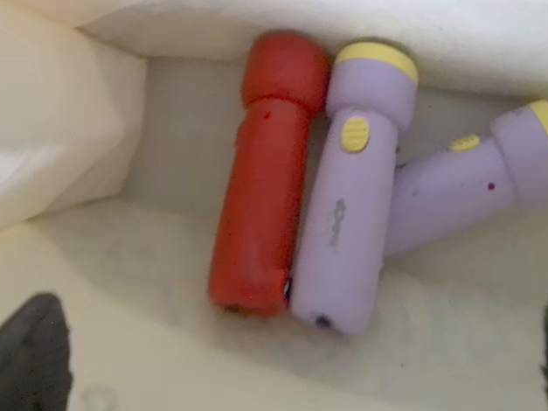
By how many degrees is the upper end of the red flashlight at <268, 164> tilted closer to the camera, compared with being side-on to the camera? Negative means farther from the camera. -17
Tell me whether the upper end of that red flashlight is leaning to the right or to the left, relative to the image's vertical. Right
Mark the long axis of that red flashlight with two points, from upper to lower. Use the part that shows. <289, 32> and <245, 313>
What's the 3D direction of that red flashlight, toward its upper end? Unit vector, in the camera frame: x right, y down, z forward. (0.15, -0.96, 0.23)
